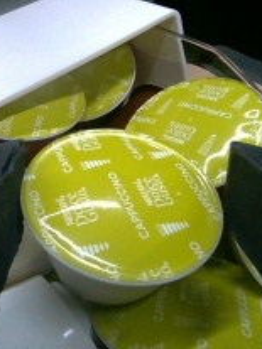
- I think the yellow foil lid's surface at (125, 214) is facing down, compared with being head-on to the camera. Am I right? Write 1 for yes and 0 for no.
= 0
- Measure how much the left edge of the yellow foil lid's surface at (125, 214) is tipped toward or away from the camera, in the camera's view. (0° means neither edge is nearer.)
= 10 degrees toward
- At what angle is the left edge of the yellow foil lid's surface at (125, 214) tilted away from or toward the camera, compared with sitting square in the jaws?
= 4 degrees toward
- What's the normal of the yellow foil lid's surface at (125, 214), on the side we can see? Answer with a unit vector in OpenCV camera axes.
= x=0.15, y=-0.64, z=-0.75
